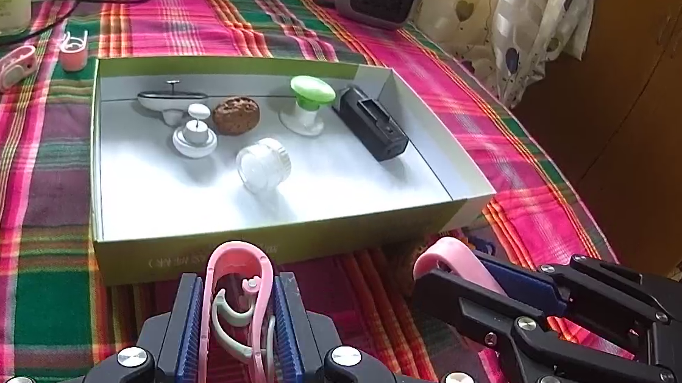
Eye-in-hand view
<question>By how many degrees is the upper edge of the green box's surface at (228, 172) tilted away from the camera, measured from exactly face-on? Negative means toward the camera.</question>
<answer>44</answer>
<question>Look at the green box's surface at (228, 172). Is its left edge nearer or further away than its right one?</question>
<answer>nearer</answer>
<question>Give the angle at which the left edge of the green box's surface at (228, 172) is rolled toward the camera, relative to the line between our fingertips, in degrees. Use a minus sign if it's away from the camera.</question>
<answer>9</answer>
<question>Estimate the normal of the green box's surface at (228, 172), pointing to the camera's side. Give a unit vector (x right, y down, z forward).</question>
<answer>(0.38, -0.64, -0.67)</answer>
